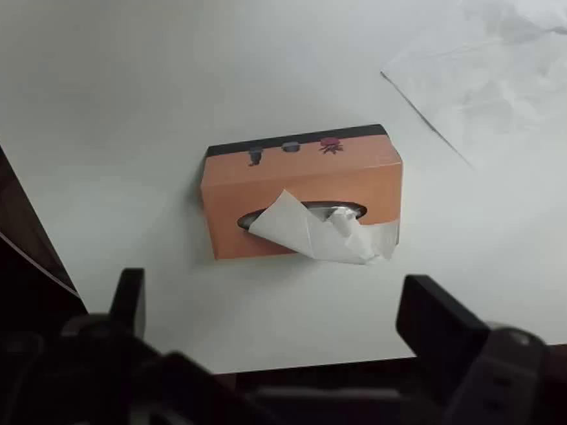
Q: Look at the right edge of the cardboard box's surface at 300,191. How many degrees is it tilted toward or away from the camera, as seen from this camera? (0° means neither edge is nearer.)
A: 6 deg away from the camera
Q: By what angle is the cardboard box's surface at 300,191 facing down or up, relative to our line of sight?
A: 29 deg down
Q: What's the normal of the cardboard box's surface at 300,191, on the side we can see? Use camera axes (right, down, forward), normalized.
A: (0.06, 0.52, -0.85)
